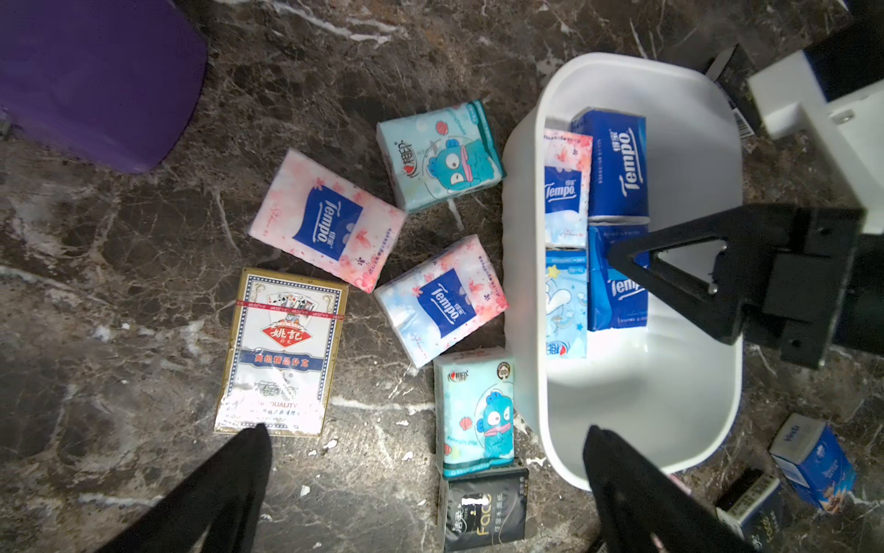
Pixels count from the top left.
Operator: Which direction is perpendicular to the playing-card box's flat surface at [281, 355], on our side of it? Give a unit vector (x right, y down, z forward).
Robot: x=0.29, y=0.05, z=-0.96
